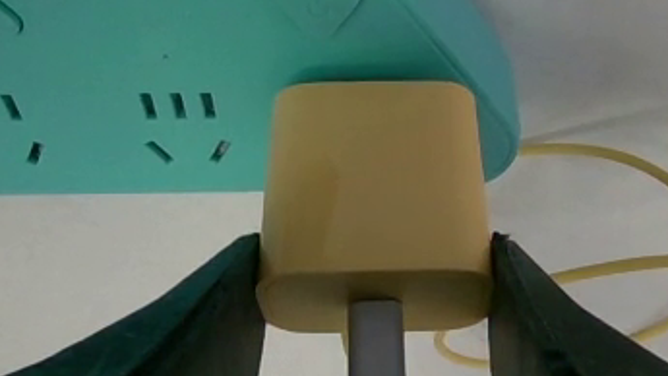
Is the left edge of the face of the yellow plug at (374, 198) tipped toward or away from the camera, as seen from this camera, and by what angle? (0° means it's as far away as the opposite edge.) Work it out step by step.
Normal (right, down, forward): x=-0.08, y=-0.50, z=-0.86
Result: away by 2°

